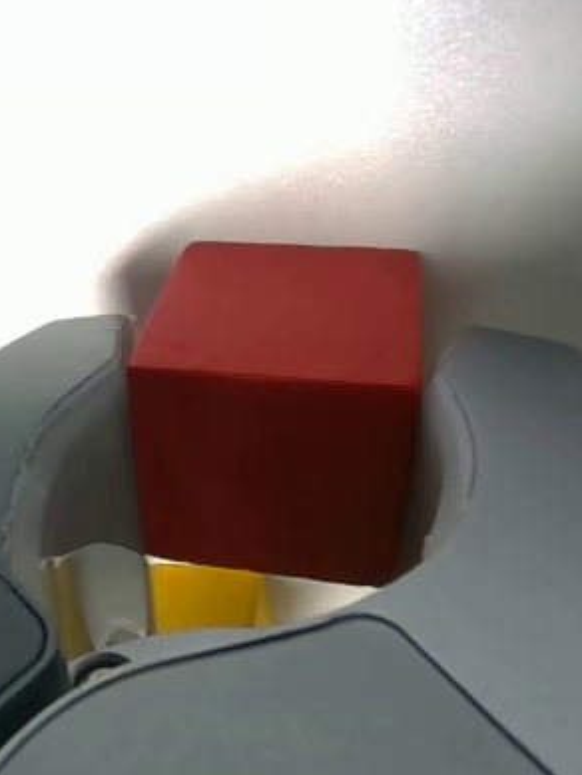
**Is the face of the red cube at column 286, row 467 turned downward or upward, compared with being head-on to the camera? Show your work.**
Normal (right, down, forward): (-0.09, 0.53, -0.85)
Result: down

